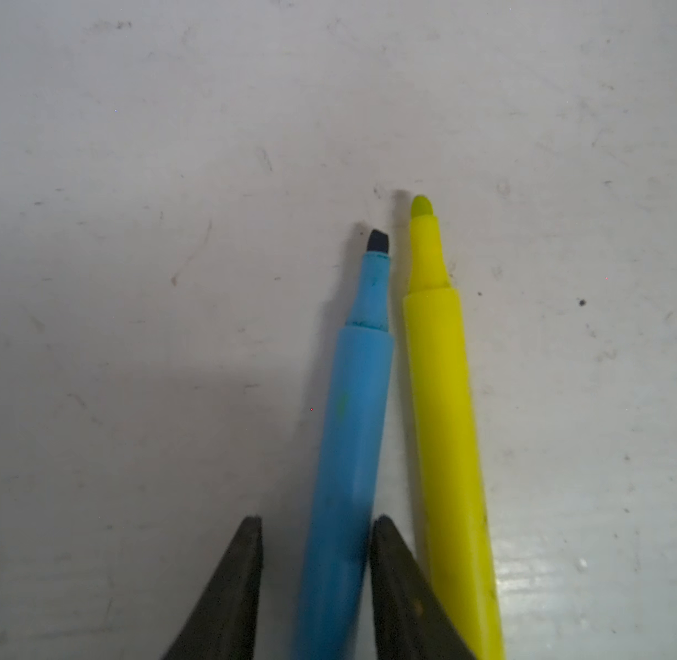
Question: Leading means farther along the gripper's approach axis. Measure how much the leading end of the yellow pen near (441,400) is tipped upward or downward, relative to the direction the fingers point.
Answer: upward by 56°

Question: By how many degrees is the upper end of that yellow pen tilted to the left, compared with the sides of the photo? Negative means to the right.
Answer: 7

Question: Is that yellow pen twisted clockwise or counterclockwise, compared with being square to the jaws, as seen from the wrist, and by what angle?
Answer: counterclockwise by 6°

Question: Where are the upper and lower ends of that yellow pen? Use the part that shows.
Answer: (417,196) and (472,658)

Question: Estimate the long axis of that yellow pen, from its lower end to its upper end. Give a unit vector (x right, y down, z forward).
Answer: (-0.09, -0.99, 0.10)

